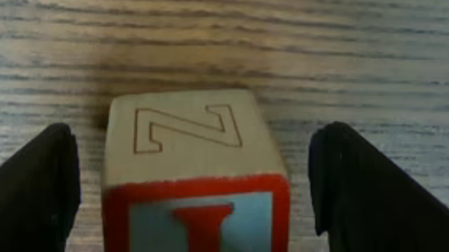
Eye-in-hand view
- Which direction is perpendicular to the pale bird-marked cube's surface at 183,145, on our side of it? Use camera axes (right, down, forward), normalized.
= [0.02, -0.83, -0.56]
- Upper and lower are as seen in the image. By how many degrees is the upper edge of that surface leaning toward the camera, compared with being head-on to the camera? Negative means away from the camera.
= -54
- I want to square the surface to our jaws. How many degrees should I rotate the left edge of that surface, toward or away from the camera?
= 0 deg
